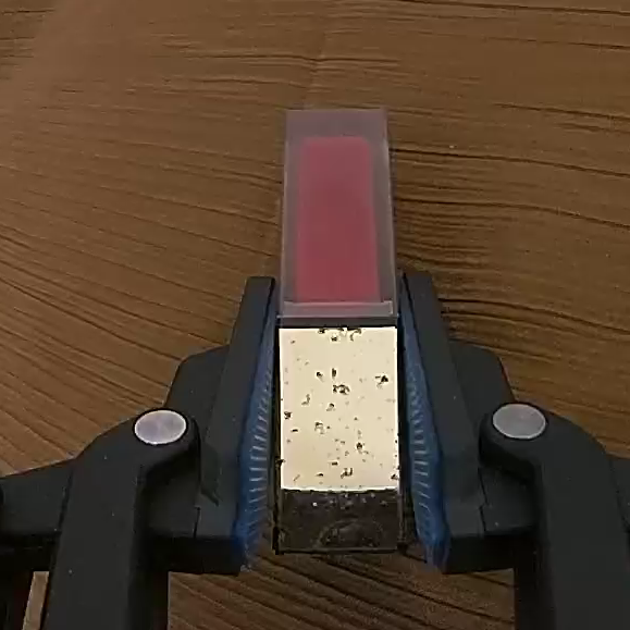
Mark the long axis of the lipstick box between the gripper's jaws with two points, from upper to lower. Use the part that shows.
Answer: column 342, row 110 and column 332, row 553
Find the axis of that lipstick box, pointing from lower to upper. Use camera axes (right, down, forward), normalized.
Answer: (0.04, -0.91, 0.42)
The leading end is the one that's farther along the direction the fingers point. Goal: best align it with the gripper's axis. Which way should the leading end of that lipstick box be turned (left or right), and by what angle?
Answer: turn it 1° left
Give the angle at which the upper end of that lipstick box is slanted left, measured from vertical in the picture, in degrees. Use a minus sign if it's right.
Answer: -1
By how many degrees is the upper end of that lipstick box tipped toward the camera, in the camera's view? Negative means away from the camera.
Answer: -27
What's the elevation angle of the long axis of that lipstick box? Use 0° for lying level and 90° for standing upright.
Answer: 6°
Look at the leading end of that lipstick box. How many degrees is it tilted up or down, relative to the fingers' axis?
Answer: 34° up
